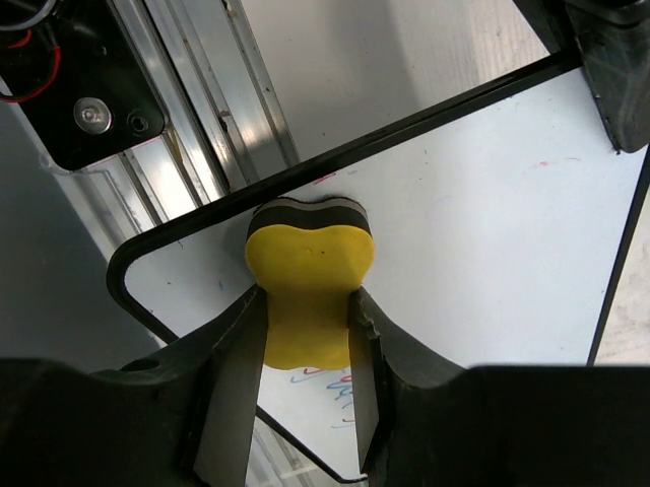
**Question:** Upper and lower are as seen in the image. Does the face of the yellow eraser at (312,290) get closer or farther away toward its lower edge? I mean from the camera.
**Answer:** Farther away.

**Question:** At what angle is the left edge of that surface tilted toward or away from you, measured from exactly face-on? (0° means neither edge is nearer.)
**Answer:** 0°.

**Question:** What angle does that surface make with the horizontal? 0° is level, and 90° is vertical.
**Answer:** 11°.

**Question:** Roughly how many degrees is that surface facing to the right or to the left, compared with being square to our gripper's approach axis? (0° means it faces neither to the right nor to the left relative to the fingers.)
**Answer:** 2° to the right.

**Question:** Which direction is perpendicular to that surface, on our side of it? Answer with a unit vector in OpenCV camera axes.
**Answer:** [0.03, 0.52, -0.85]

